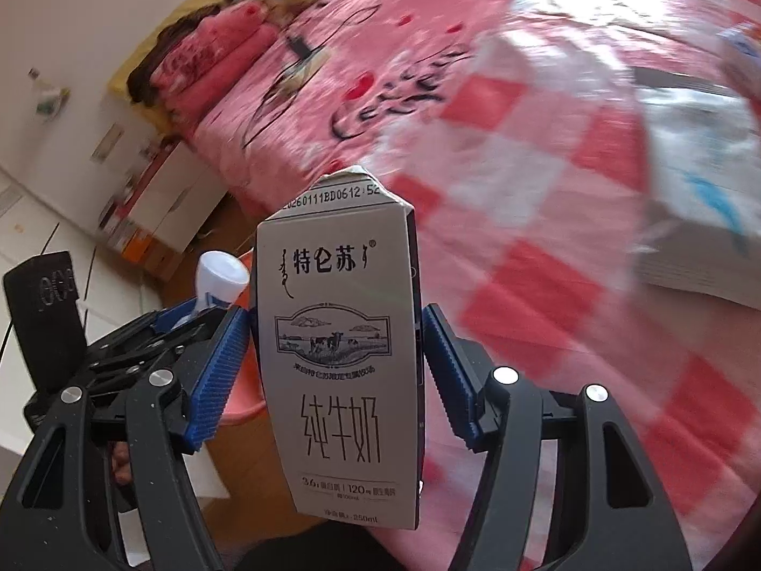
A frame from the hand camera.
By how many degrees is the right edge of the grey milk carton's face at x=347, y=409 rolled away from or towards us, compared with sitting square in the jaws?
Towards us by 16 deg.

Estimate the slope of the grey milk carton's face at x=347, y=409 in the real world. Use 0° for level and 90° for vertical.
35 deg.

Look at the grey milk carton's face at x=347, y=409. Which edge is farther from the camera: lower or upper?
The lower edge.

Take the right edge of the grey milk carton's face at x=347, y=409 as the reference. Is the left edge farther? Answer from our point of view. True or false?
True.

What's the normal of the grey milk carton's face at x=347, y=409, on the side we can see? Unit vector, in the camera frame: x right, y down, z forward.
(-0.16, 0.08, -0.98)

